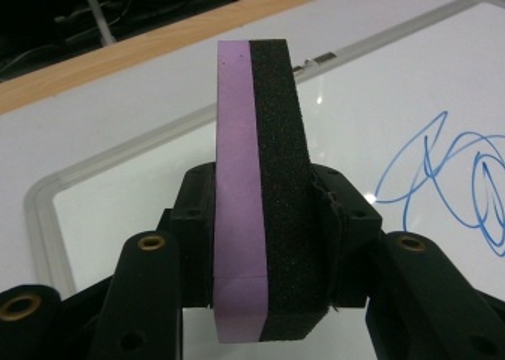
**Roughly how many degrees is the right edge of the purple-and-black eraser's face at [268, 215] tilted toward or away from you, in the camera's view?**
away by 7 degrees

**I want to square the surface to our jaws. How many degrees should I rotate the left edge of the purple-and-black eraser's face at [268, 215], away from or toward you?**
turn it away from me by 1 degree

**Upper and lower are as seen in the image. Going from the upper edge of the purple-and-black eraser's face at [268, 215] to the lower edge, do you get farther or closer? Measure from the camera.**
closer

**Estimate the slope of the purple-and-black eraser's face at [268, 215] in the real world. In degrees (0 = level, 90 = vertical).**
10 degrees

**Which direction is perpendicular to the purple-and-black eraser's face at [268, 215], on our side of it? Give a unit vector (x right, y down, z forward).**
[0.07, -0.53, -0.85]

